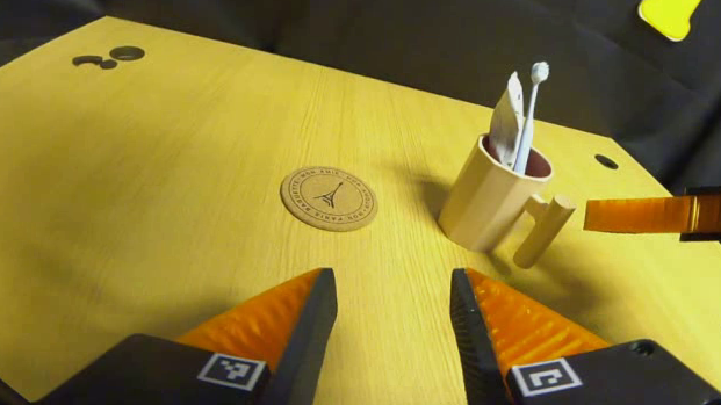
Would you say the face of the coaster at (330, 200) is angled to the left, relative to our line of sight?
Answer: no
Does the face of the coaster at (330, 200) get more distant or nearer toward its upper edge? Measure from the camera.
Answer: more distant
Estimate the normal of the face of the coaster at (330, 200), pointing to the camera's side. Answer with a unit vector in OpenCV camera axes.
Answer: x=0.28, y=-0.68, z=-0.67
